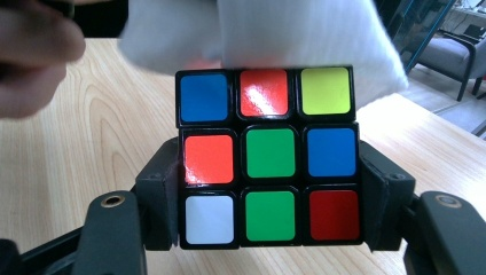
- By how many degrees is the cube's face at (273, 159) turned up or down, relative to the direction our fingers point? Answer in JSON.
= {"direction": "up", "degrees": 21}
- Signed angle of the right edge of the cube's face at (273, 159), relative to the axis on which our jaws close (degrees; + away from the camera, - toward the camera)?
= -2
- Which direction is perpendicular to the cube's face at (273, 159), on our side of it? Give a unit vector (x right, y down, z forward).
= (-0.03, -0.04, -1.00)
